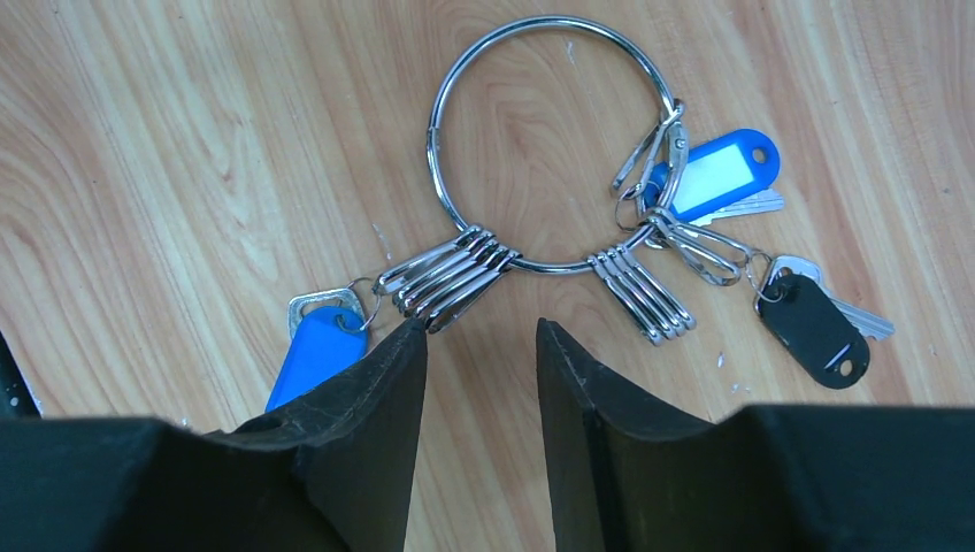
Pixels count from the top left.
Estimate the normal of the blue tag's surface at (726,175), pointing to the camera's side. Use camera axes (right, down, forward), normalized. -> [0.07, -0.03, -1.00]
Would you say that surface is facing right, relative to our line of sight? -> yes
